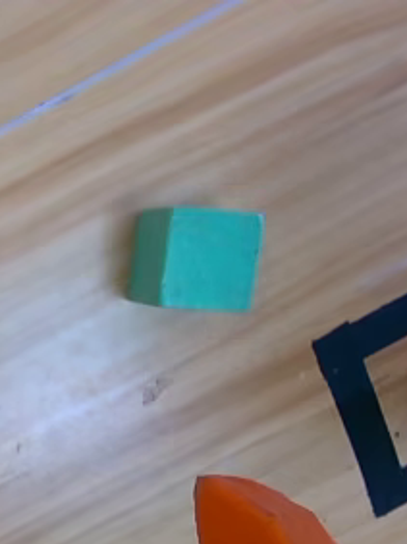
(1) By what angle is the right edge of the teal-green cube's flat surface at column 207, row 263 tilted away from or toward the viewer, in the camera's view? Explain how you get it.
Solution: Normal (right, down, forward): x=0.39, y=0.03, z=-0.92
Result: away by 23°
